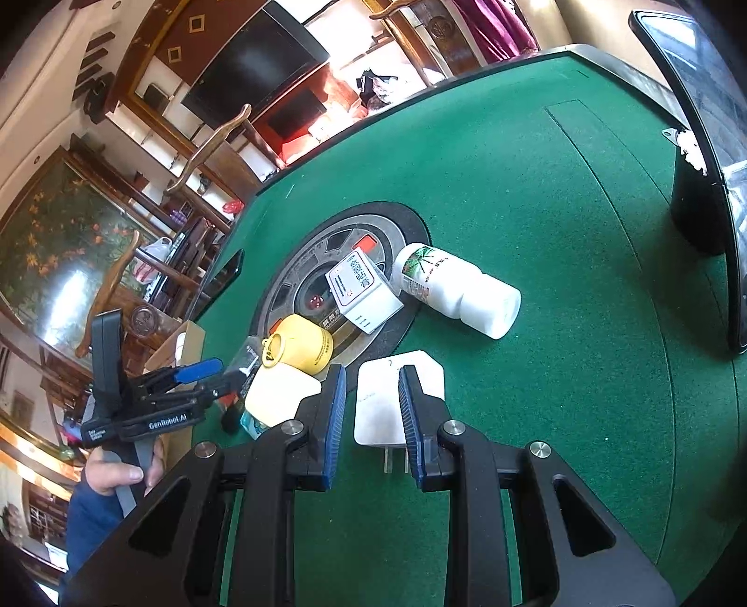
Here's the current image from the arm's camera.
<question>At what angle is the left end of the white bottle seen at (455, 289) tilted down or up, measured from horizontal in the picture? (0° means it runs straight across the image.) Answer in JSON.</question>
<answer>{"direction": "up", "degrees": 28}</answer>
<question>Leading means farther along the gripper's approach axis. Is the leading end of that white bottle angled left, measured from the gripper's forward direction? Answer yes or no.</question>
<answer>yes</answer>
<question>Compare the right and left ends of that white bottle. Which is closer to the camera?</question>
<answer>the right end</answer>
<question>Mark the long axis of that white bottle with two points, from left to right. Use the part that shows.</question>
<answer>(395, 258) and (514, 321)</answer>
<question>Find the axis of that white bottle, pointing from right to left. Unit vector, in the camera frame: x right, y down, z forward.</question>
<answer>[-0.62, -0.44, 0.65]</answer>
